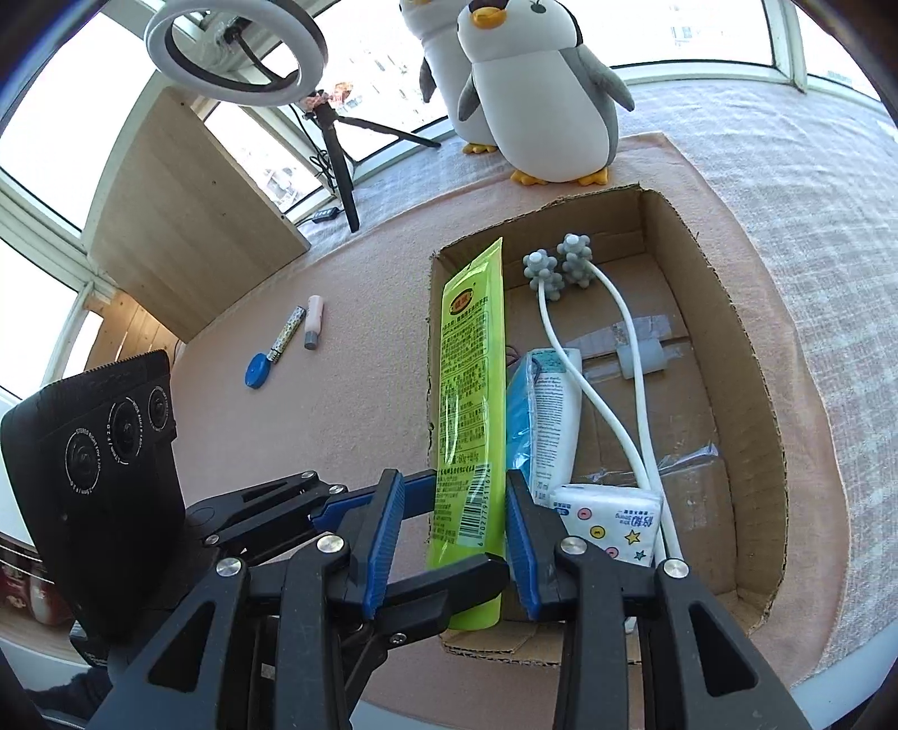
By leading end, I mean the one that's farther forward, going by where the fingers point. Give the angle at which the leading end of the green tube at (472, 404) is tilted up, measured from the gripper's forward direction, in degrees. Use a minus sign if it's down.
58

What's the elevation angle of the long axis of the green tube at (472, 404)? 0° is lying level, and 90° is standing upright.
5 degrees.

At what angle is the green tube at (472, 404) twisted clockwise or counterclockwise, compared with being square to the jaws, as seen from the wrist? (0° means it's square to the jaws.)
2 degrees clockwise.

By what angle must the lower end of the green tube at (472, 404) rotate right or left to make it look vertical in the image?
Turn it 1 degree right.

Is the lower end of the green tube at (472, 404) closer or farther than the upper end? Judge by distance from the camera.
Closer.

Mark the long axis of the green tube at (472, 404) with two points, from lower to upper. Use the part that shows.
(467, 570) and (474, 238)

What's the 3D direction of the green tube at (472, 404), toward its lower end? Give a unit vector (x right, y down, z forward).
(-0.04, 0.93, -0.37)

